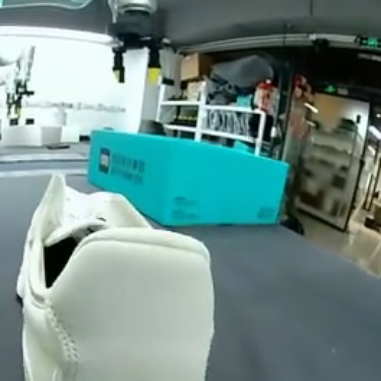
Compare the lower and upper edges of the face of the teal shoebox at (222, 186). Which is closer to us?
upper
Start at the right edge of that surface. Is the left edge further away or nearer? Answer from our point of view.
nearer
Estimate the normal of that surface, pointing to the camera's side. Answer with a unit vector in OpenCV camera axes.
(0.60, 0.25, -0.76)
